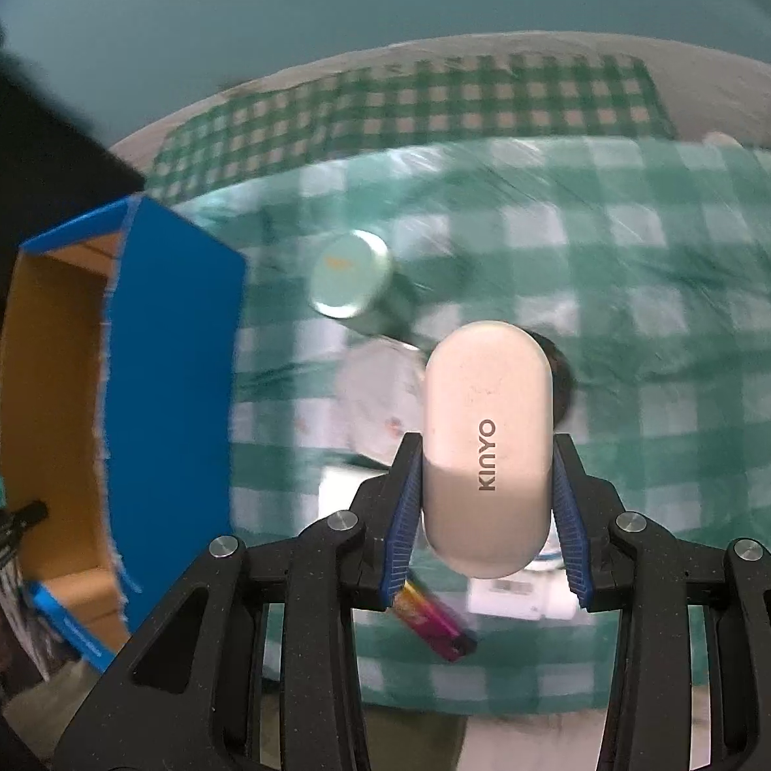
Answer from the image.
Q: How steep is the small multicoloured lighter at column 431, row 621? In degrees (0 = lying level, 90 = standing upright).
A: 3°
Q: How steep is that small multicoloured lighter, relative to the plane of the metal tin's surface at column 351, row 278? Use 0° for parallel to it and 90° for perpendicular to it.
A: 4°
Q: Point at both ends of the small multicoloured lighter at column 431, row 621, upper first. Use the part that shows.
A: column 397, row 584 and column 467, row 656
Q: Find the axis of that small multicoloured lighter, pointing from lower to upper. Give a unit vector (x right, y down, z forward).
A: (-0.58, -0.76, 0.28)
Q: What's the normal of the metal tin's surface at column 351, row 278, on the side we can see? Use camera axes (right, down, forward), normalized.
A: (-0.28, -0.05, -0.96)
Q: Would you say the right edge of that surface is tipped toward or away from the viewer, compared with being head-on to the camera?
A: Toward
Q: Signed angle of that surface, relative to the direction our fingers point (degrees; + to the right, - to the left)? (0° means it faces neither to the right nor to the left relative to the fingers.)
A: -2
